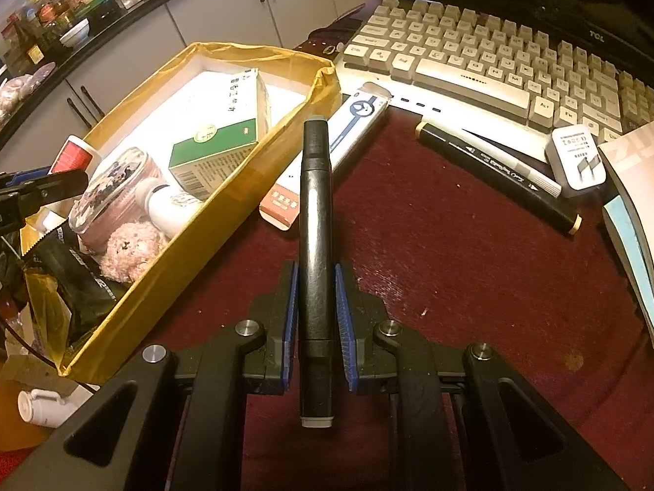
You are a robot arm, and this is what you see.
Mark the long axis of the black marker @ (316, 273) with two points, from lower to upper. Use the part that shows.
(316, 428) and (315, 116)
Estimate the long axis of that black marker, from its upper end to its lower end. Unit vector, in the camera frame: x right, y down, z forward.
(0.02, 0.95, -0.32)
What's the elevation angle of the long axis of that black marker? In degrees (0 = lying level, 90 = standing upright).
6 deg.
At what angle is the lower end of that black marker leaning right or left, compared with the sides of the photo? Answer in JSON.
{"direction": "none", "degrees": 0}
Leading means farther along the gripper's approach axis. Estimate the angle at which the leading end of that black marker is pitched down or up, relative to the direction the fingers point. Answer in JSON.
{"direction": "up", "degrees": 46}
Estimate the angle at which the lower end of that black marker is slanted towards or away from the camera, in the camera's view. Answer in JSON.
{"direction": "towards", "degrees": 18}
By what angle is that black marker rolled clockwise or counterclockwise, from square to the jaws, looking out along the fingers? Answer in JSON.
{"direction": "none", "degrees": 0}
